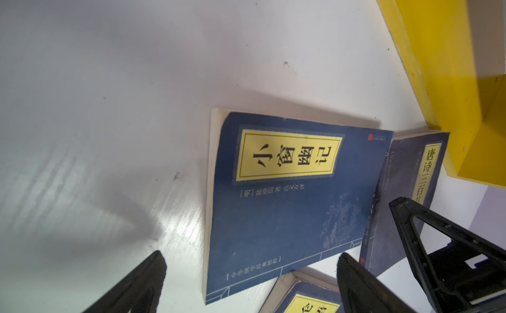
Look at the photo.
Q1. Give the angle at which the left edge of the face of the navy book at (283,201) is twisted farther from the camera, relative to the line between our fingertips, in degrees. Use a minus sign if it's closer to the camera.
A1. -25

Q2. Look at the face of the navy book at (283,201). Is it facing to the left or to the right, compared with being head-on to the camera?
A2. to the right

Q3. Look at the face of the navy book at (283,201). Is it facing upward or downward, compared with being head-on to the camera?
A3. downward

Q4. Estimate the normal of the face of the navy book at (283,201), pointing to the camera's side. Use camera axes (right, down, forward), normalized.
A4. [0.44, 0.24, -0.87]

